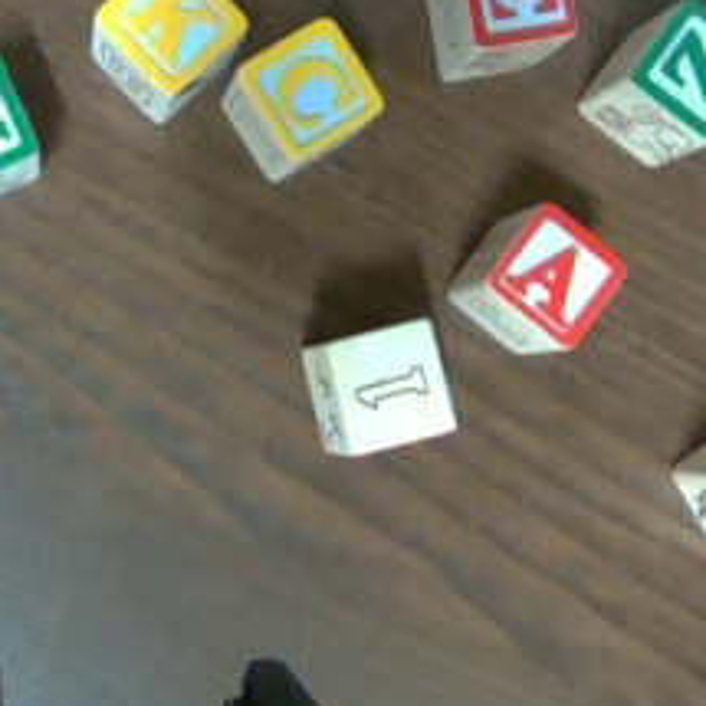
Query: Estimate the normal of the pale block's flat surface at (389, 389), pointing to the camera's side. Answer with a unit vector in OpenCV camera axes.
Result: x=0.24, y=-0.05, z=-0.97
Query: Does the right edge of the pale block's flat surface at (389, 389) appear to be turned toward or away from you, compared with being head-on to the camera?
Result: away
